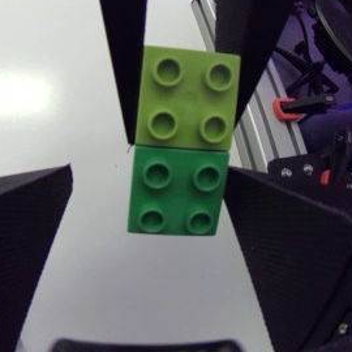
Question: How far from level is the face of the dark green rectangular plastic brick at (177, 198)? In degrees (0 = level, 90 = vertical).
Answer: 36°

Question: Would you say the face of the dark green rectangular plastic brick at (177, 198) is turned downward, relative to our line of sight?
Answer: Yes

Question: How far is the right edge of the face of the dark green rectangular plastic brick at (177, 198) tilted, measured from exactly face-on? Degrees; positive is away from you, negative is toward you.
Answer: 10

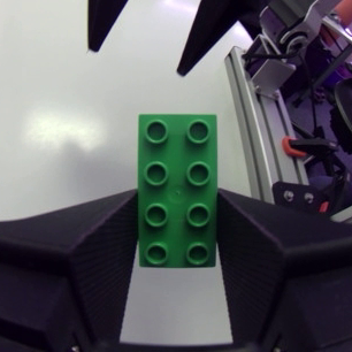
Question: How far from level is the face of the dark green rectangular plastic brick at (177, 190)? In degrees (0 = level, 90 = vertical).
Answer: 36°

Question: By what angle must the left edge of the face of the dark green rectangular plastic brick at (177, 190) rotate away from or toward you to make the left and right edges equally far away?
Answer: Turn it toward me by 3°

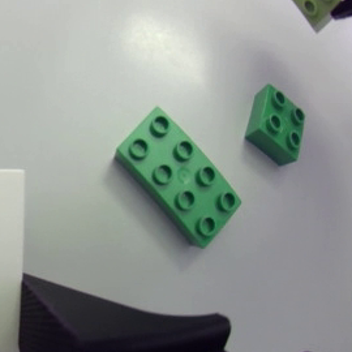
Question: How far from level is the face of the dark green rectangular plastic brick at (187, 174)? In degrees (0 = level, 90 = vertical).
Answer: 1°

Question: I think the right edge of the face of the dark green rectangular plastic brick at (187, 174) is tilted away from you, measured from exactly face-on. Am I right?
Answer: Yes

